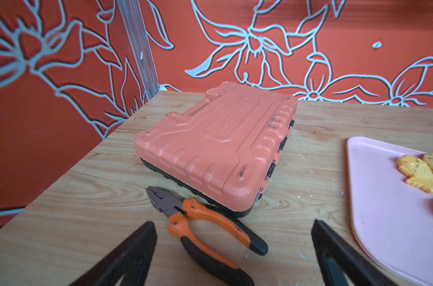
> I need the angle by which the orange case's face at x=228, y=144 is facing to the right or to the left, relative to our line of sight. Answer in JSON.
{"direction": "left", "degrees": 1}
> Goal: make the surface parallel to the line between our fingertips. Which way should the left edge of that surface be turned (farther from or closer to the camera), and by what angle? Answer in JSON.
{"turn": "none", "degrees": 0}
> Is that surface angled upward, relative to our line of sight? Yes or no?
yes
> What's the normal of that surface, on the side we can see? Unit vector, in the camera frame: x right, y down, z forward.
x=-0.06, y=-0.77, z=-0.63
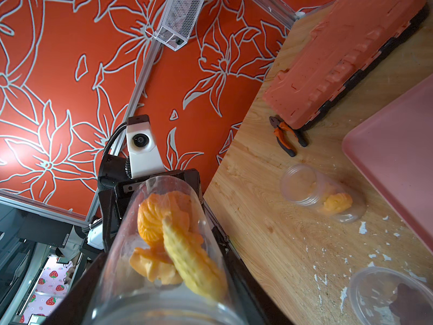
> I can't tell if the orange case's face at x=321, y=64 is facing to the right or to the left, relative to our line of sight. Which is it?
left
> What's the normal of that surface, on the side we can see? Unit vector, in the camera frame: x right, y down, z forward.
x=-0.78, y=-0.35, z=-0.51
